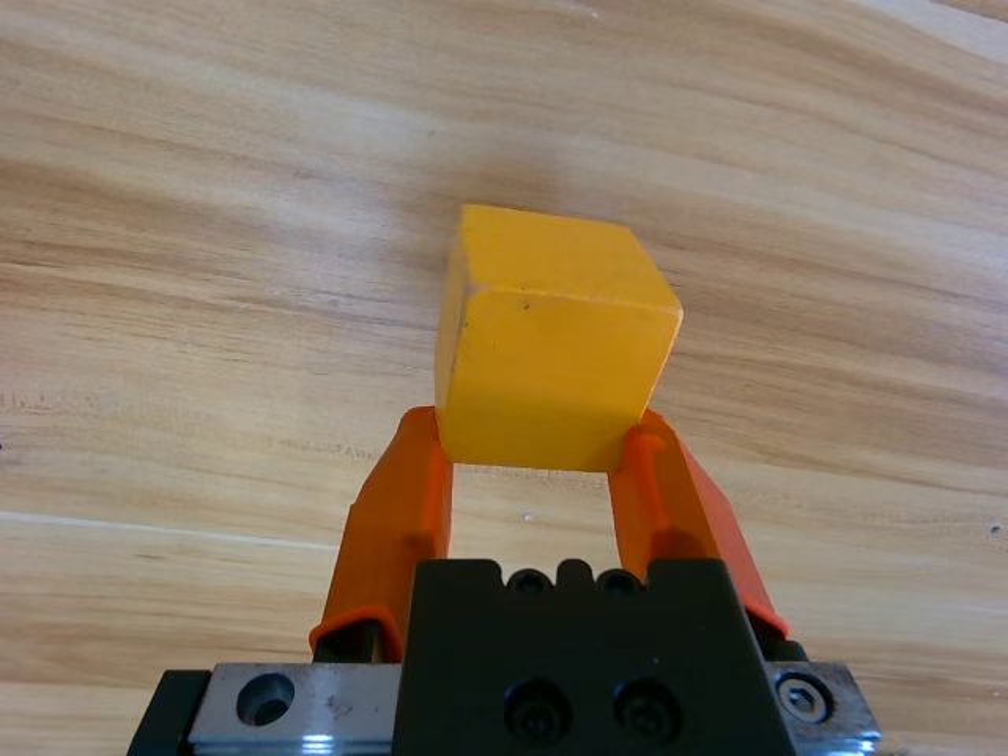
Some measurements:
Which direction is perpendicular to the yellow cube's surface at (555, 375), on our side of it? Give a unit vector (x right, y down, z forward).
[0.04, 0.60, -0.80]
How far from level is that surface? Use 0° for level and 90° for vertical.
11 deg
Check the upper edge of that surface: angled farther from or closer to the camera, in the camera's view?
Closer
